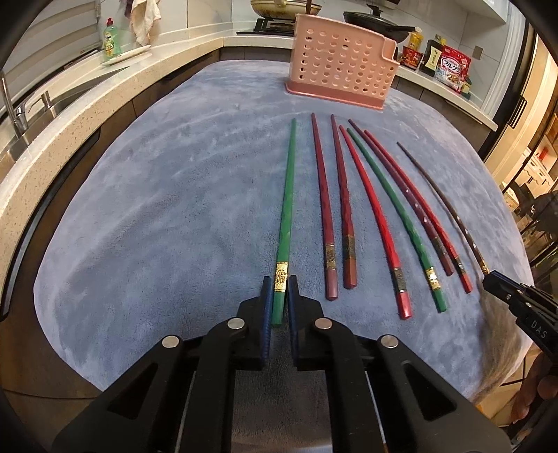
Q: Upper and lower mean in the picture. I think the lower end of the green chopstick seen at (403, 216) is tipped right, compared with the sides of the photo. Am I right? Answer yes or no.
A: yes
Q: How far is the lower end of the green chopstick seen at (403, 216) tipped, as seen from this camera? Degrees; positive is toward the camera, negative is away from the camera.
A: 29
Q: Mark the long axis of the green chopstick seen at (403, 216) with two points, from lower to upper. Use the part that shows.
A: (443, 311) and (347, 128)
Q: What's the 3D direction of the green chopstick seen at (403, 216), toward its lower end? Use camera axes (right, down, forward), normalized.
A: (0.18, 0.83, -0.53)
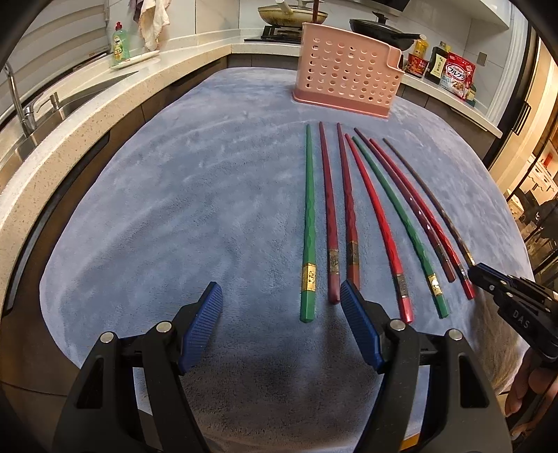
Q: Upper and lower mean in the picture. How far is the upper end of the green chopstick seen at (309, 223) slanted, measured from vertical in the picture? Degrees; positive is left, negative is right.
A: 0
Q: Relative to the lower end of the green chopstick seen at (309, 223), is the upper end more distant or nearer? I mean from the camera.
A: more distant
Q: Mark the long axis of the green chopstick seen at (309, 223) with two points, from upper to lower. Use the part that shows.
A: (308, 124) and (306, 322)
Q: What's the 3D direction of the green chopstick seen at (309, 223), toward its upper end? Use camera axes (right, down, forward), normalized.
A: (0.09, -0.80, 0.59)
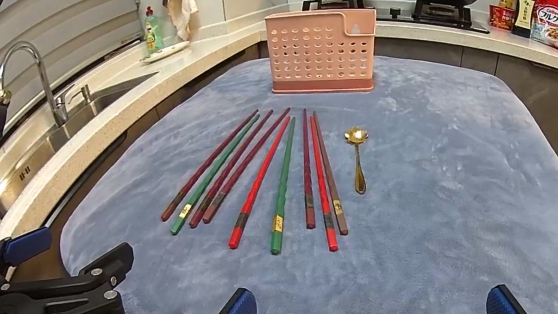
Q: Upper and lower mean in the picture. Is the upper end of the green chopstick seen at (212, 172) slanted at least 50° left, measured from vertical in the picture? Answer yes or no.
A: no
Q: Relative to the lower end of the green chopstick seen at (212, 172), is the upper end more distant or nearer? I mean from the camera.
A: more distant
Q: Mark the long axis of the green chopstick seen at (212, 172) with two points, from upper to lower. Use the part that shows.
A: (258, 114) and (171, 233)
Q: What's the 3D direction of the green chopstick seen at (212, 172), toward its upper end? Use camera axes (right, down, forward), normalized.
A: (0.34, -0.57, 0.75)
